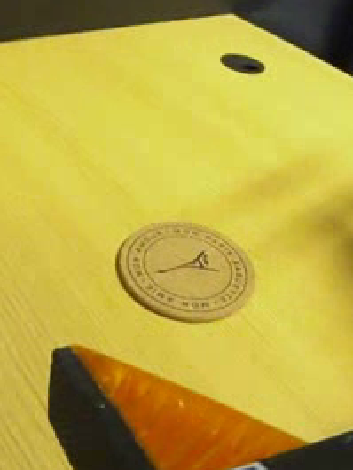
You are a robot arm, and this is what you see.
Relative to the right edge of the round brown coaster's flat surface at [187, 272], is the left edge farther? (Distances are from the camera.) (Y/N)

N

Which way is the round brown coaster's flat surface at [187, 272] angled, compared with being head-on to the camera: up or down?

up

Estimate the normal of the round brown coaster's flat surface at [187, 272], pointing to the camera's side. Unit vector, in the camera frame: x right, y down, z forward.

x=0.30, y=-0.70, z=-0.65

